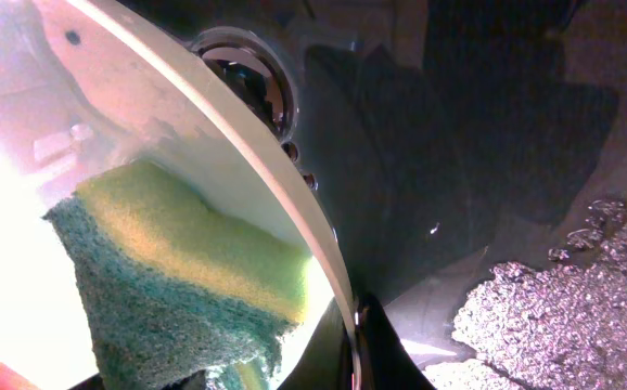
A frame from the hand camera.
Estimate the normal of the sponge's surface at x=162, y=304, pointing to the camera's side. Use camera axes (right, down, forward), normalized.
(0.07, 0.21, -0.97)
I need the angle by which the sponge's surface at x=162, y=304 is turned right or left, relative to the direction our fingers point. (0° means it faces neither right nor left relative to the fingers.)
10 deg right.
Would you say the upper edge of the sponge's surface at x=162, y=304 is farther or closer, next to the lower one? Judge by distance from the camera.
Closer.
